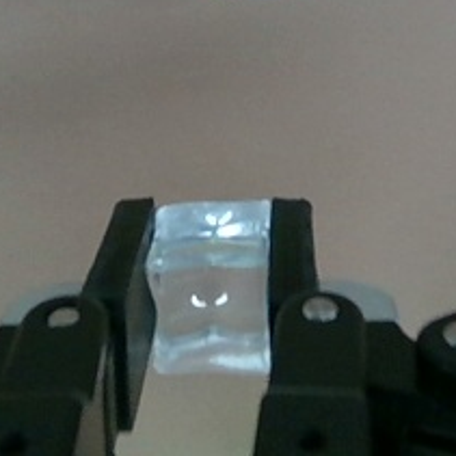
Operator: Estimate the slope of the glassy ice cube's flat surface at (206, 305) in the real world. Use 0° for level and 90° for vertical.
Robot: 19 degrees
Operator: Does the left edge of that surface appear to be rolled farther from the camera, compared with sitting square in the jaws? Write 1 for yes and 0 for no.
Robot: 1
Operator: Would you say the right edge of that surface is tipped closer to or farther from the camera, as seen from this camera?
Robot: closer
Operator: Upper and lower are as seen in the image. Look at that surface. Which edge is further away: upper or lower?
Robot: lower
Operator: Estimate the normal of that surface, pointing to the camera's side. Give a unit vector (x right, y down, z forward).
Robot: (-0.29, 0.25, -0.92)
